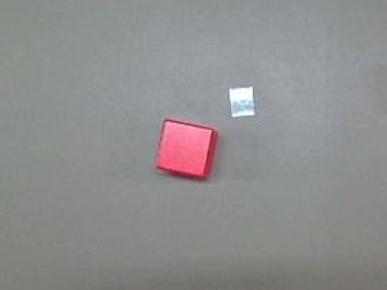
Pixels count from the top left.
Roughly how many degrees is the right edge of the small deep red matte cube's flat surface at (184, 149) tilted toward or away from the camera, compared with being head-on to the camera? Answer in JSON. {"direction": "toward", "degrees": 9}
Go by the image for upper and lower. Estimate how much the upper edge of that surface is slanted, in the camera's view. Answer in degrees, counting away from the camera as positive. 4
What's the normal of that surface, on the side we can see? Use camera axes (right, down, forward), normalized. [-0.13, -0.08, -0.99]
